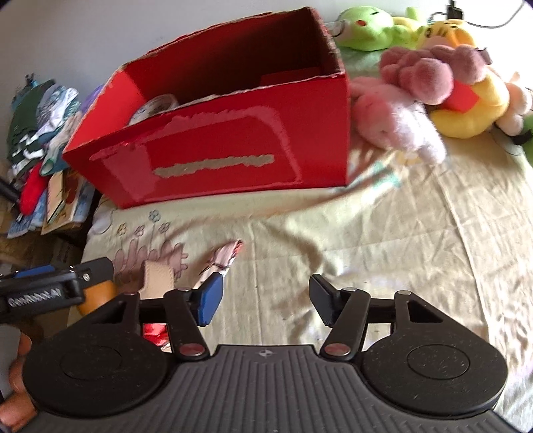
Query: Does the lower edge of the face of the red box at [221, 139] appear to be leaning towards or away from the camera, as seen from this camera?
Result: Away.
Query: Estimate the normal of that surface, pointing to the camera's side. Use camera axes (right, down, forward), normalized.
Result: x=-0.02, y=0.89, z=-0.45
